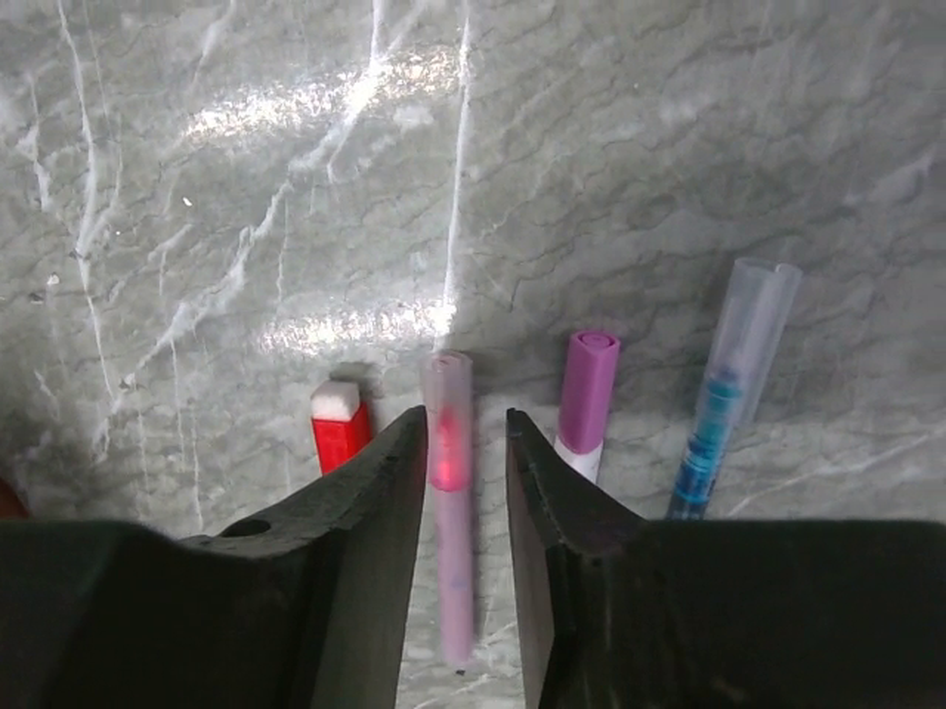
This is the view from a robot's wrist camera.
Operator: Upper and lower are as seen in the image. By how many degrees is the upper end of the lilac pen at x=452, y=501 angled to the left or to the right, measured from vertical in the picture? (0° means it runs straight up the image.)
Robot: 2° left
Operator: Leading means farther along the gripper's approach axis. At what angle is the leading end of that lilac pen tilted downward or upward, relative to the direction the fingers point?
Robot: 68° up
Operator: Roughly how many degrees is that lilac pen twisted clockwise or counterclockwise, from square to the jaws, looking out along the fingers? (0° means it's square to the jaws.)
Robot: 0°
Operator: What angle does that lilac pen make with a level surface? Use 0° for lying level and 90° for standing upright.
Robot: 2°
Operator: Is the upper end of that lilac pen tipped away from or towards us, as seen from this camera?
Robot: towards
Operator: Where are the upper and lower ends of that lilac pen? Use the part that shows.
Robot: x=445, y=350 and x=459, y=670
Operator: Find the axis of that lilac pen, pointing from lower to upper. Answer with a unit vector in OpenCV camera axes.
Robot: [-0.01, -0.88, -0.47]
